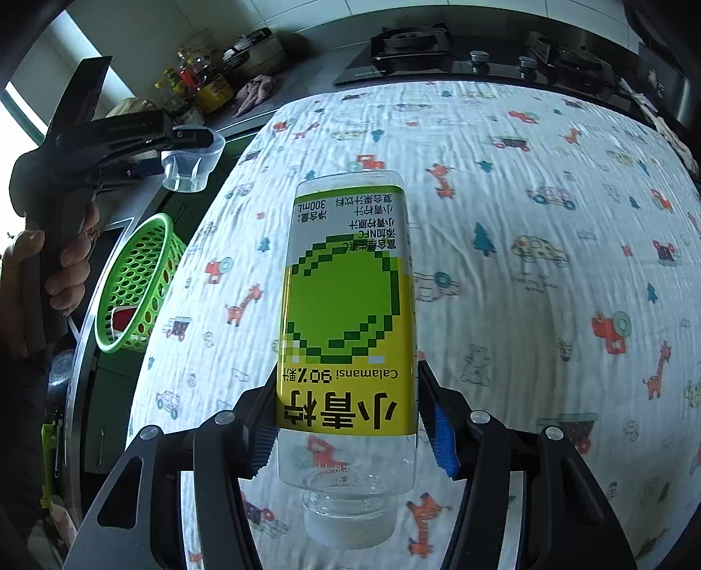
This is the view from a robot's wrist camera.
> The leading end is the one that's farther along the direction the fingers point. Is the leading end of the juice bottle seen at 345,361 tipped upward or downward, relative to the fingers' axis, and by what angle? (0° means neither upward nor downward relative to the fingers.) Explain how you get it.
Ends: upper 343,170; lower 348,549
Axis, lower to upper (right, down, forward): x=-0.01, y=-0.96, z=0.29
Fingers: x=-0.01, y=-0.21, z=0.98
Result: 61° upward
